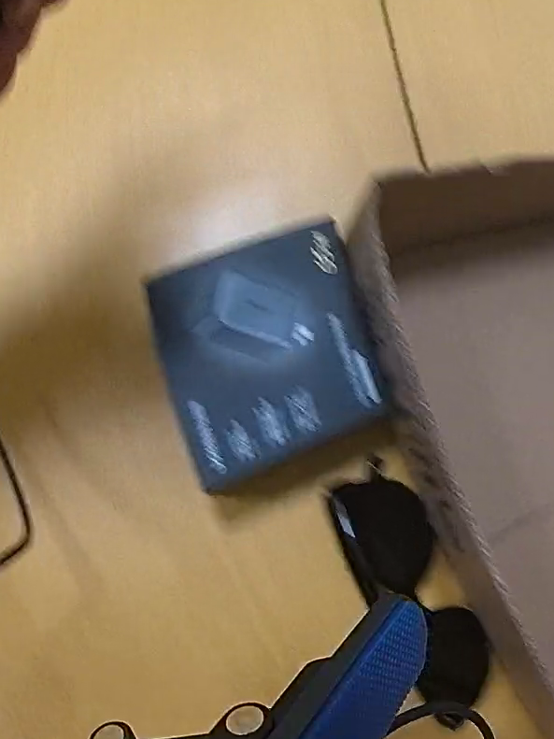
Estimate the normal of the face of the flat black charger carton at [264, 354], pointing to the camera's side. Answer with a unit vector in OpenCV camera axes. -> (0.07, -0.17, -0.98)
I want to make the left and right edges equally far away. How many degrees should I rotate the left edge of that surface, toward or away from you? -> Turn it away from me by 3 degrees.
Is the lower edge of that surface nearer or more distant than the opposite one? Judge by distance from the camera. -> Nearer.
